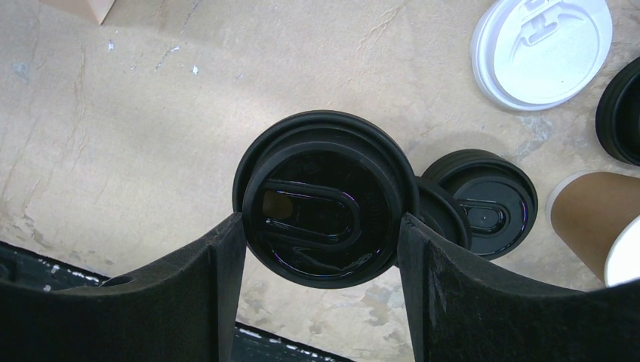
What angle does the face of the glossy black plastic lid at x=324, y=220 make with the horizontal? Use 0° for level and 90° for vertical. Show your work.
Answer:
Normal (right, down, forward): (-0.14, 0.26, -0.96)
Up: (-0.09, 0.30, -0.95)
Result: 4 deg.
